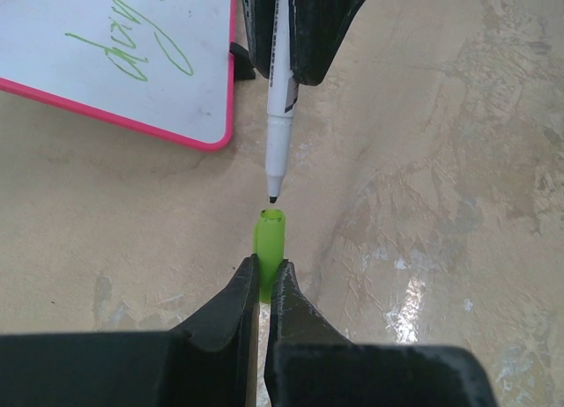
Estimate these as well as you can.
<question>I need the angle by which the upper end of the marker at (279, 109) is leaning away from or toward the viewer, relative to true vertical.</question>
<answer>37° away</answer>
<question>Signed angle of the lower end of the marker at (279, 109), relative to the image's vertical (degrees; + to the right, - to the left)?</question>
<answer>-2</answer>
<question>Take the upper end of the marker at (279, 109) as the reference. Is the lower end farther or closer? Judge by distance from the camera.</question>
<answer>farther</answer>
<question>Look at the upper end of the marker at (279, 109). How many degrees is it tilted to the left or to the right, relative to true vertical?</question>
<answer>7° right</answer>
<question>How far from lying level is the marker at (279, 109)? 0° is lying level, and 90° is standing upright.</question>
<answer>53°</answer>
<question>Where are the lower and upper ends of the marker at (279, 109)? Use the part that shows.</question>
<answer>(276, 203) and (283, 0)</answer>
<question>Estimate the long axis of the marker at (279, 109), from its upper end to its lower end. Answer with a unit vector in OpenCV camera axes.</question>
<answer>x=-0.04, y=0.92, z=0.40</answer>
